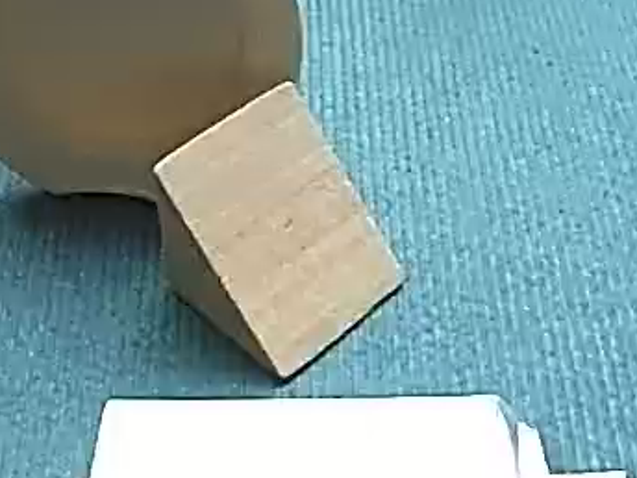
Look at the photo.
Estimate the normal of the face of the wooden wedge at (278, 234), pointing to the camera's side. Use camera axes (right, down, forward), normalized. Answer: (0.50, -0.12, -0.86)
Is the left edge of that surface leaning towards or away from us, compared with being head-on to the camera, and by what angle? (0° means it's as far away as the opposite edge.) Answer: towards by 28 degrees
